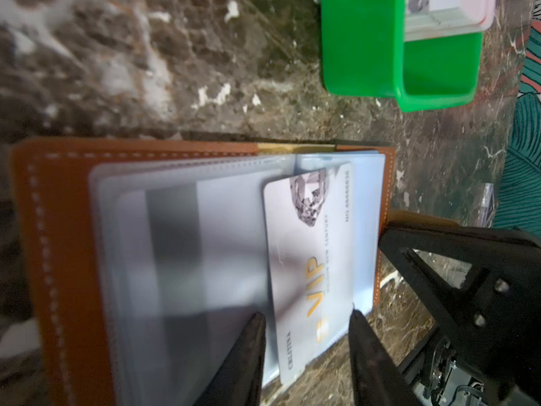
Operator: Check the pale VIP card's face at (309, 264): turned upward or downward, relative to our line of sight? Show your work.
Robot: Normal (right, down, forward): [0.57, 0.20, -0.80]
Result: Downward.
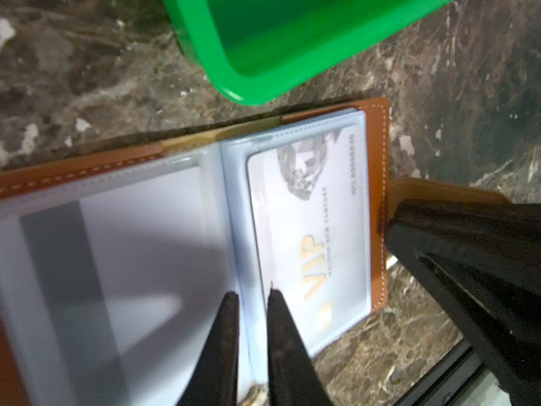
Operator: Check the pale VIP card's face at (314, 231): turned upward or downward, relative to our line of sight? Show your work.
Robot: Normal (right, down, forward): [0.54, 0.30, -0.79]
Result: Downward.
